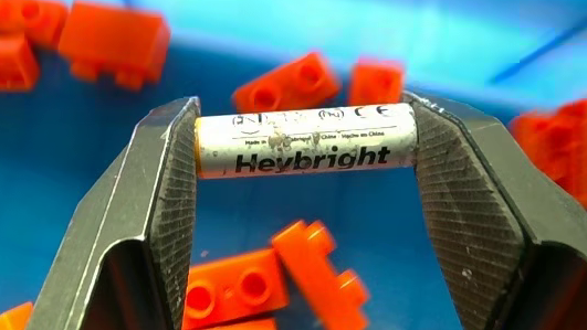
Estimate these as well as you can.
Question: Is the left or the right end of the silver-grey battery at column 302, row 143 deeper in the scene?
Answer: right

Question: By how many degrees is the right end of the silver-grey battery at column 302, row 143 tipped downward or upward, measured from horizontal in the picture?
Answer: 4° up

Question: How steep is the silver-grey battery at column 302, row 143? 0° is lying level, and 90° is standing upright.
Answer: 1°

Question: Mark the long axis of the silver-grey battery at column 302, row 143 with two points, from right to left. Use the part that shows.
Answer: column 416, row 135 and column 195, row 150

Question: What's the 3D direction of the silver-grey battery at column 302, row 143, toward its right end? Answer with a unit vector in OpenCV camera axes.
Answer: [0.99, -0.08, 0.11]

